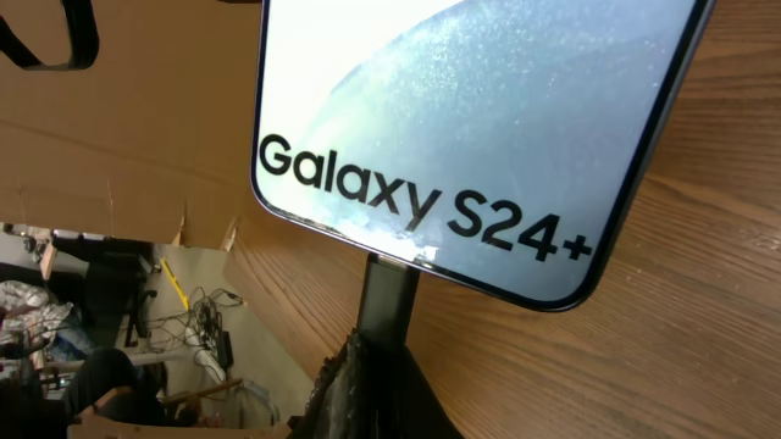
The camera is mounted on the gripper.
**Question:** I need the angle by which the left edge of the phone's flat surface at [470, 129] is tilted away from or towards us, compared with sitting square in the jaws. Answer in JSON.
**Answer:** {"direction": "away", "degrees": 15}

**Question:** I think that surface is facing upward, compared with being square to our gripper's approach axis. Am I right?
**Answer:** yes

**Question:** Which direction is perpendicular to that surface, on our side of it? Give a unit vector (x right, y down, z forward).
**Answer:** (-0.26, 0.16, -0.95)

